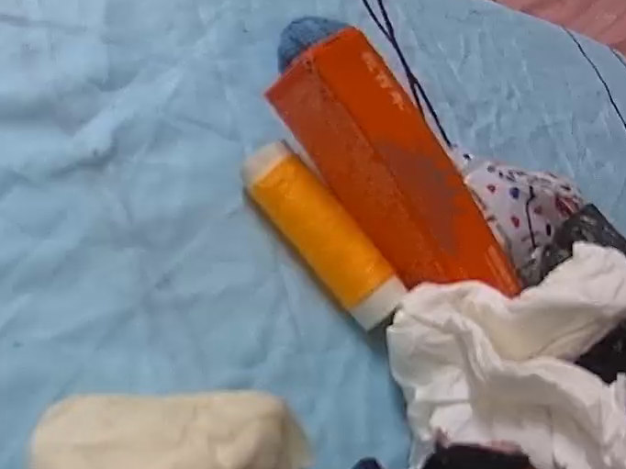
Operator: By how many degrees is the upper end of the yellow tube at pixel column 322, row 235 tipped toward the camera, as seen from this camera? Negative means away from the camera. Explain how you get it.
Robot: Ends: upper column 251, row 155; lower column 390, row 318
Axis, lower to upper (right, down, forward): (-0.65, -0.75, 0.14)
Result: -8
